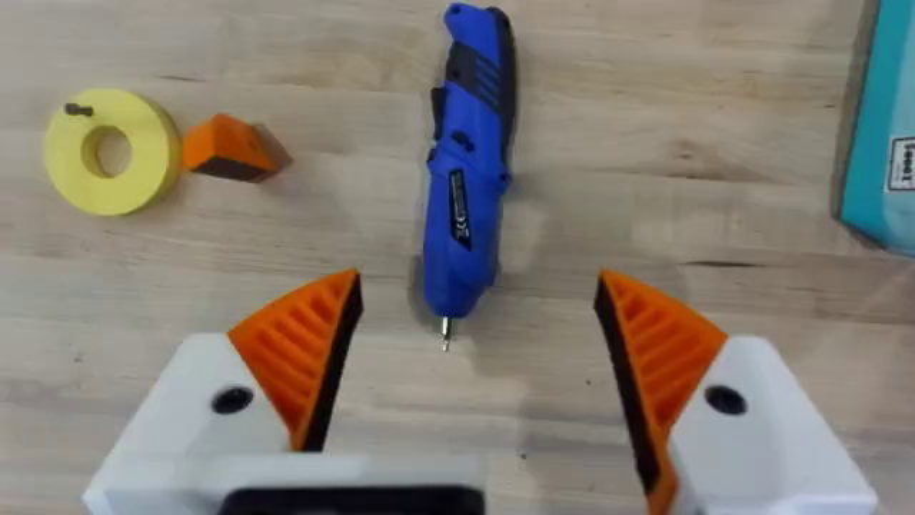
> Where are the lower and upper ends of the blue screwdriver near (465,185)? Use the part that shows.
(444,350) and (488,6)
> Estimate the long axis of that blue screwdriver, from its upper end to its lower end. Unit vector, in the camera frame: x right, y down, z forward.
[-0.12, 0.99, 0.03]
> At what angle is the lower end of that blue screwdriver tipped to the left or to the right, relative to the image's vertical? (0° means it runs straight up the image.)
to the left by 7°
